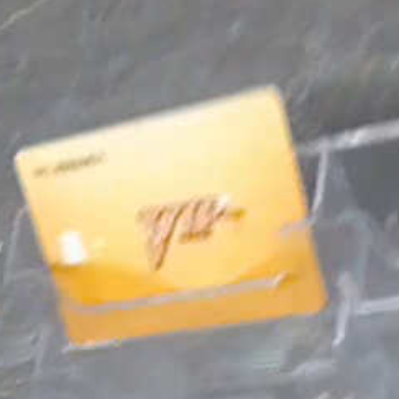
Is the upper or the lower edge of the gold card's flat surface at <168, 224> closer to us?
Upper.
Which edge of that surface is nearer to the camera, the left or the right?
Right.
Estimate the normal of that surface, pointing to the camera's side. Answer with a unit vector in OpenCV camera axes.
[-0.33, 0.37, -0.87]
